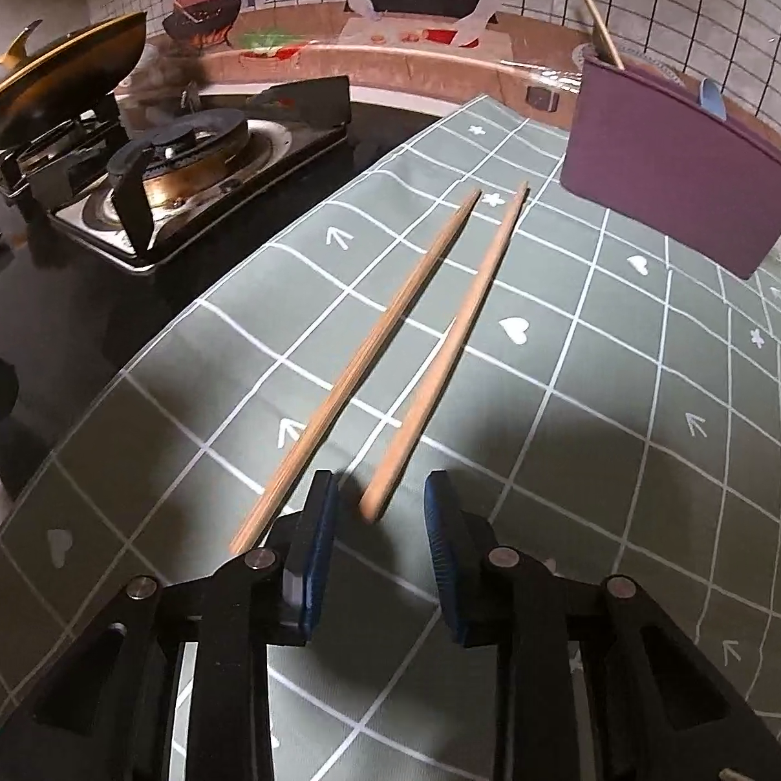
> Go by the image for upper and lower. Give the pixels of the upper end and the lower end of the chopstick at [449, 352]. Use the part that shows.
[527, 182] and [364, 519]
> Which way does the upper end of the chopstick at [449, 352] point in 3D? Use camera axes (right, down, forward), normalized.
(0.43, -0.77, 0.48)
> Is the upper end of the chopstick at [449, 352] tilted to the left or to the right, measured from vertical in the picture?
to the right
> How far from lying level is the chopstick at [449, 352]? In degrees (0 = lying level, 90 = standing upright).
0°
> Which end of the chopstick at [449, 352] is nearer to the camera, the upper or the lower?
the lower end
